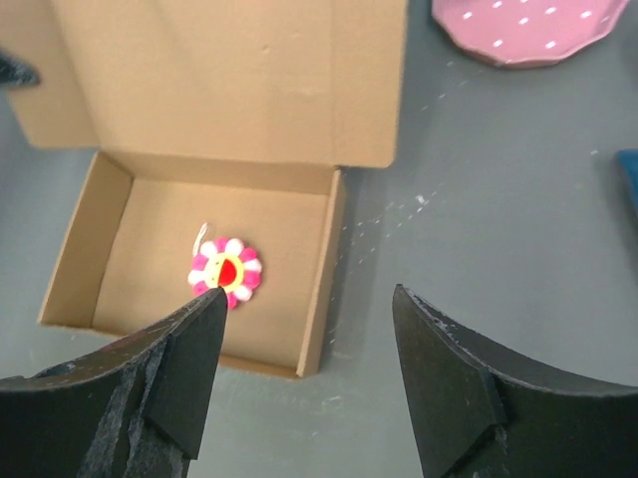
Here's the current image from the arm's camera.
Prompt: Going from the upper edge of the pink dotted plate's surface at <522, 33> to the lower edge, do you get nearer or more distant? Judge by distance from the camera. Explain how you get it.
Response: Normal (right, down, forward): (-0.16, -0.27, -0.95)
Result: Nearer

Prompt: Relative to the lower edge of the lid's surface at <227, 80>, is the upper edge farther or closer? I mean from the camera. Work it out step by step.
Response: Normal (right, down, forward): (-0.28, 0.57, -0.77)
Result: Closer

